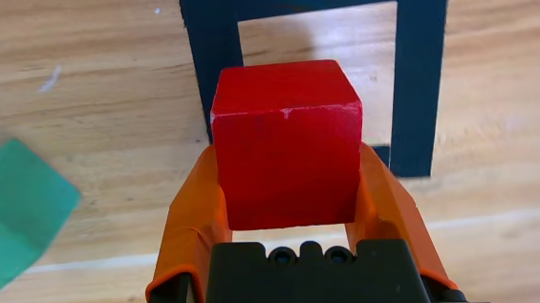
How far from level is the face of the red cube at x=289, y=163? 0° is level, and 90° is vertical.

2°

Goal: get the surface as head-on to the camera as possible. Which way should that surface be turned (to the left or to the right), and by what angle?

turn it 5° to the left

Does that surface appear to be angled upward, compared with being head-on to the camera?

no

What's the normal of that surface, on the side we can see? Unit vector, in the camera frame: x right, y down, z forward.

(0.03, 0.49, -0.87)

